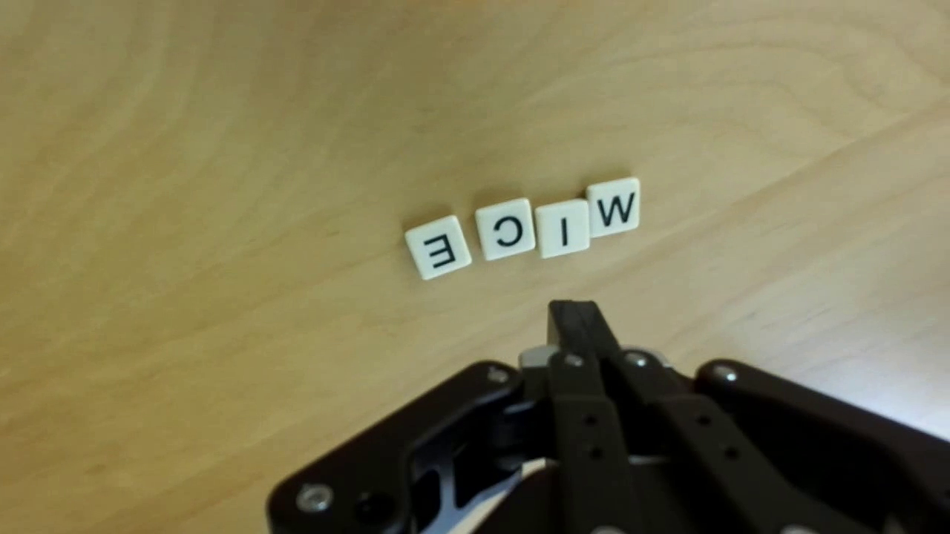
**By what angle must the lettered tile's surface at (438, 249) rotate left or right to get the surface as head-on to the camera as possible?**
turn it 11 degrees left

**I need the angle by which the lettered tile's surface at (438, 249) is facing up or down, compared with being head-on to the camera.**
28 degrees down

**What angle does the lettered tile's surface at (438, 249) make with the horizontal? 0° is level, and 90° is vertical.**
2 degrees

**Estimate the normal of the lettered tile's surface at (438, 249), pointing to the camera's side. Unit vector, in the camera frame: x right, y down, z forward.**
[0.23, 0.50, -0.84]

